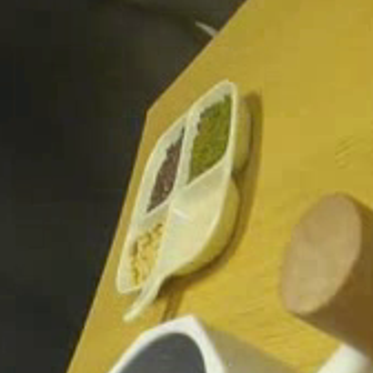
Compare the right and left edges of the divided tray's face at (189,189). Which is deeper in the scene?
The left edge

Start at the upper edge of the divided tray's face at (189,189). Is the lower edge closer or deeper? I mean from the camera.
Closer

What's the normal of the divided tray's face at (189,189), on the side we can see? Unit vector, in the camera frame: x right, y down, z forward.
x=-0.84, y=-0.48, z=-0.27

